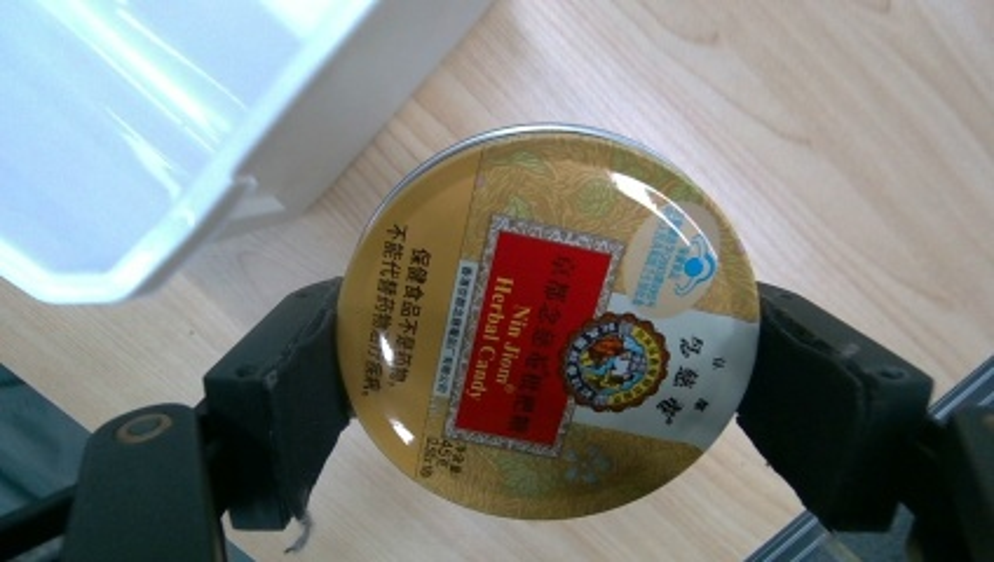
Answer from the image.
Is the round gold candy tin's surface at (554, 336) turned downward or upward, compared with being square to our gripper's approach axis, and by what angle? 3° upward
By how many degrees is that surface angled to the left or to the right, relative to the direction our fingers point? 1° to the left
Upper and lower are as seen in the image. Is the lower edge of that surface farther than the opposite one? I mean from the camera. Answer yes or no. yes
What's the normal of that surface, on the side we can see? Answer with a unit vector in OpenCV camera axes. x=-0.01, y=0.26, z=-0.96
